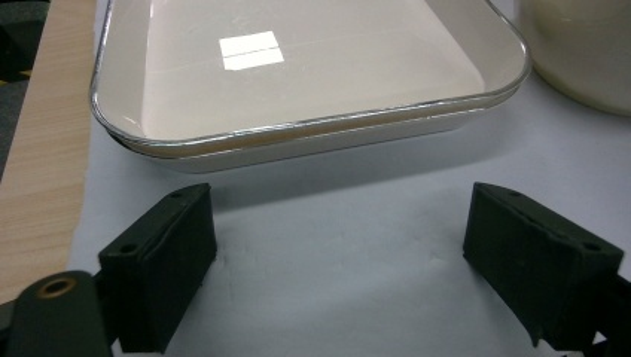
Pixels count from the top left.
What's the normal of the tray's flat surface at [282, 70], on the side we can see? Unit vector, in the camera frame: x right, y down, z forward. x=0.01, y=-0.53, z=-0.85
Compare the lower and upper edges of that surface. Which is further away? Upper
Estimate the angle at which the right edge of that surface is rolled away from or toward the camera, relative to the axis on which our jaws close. Away by 1°
